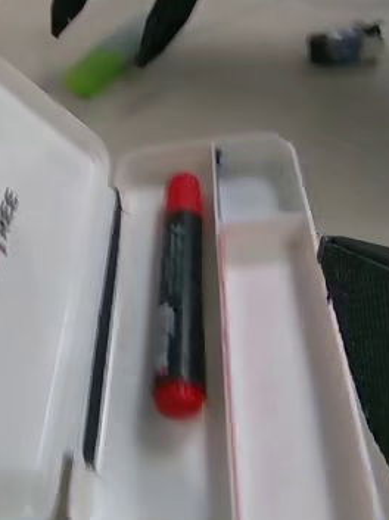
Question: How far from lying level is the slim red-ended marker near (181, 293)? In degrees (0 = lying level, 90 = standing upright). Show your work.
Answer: Ends: upper (182, 173); lower (179, 419)
Axis, lower to upper (right, down, forward): (-0.01, -0.70, 0.71)
Up: (-0.16, -0.70, -0.70)
Result: 0°.

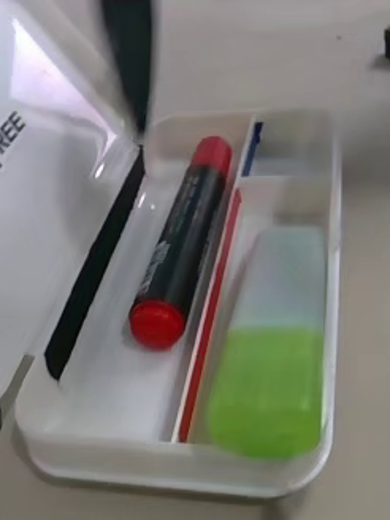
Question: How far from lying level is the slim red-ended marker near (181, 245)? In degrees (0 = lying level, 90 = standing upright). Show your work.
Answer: Ends: lower (147, 347); upper (217, 137)
Axis, upper to lower (right, down, forward): (-0.17, 0.58, -0.80)
Up: (-0.12, -0.80, -0.59)
Result: 2°.

